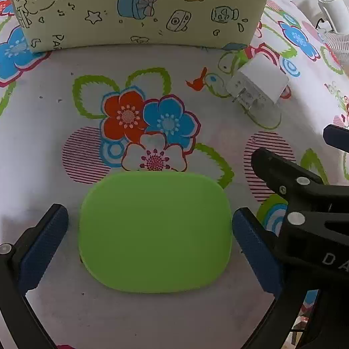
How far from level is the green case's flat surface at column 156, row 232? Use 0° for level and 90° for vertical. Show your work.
Normal (right, down, forward): (0.21, -0.22, -0.95)
Up: (0.21, -0.23, -0.95)
Result: 0°.
